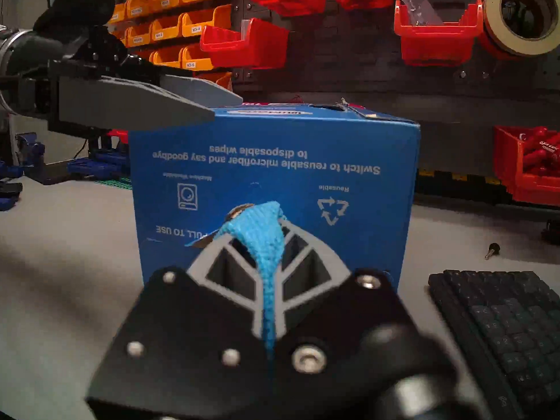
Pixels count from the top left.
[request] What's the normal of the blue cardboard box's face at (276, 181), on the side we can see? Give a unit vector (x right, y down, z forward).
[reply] x=-0.25, y=0.37, z=-0.90
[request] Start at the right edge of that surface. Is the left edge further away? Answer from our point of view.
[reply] yes
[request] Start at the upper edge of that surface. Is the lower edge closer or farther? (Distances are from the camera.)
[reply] farther
